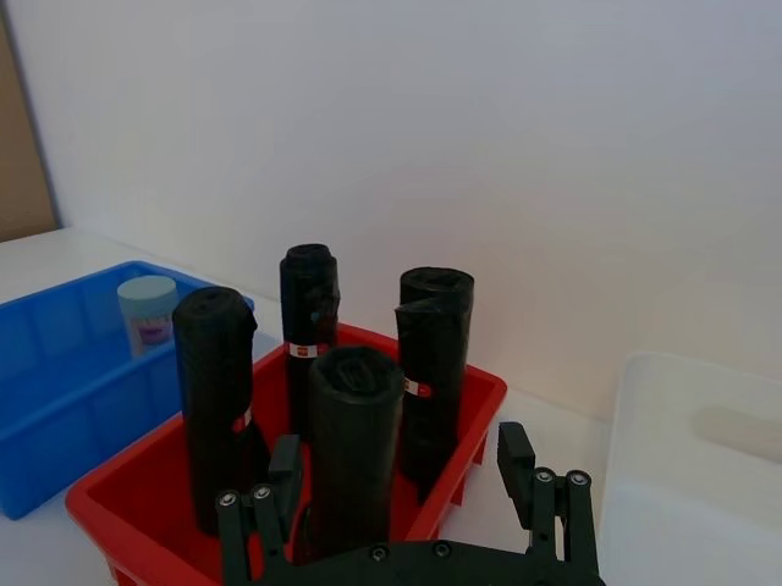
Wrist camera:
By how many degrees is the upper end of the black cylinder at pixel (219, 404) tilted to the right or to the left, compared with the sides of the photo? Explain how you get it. Ends: upper (207, 287); lower (233, 530)
Result: 6 deg to the left
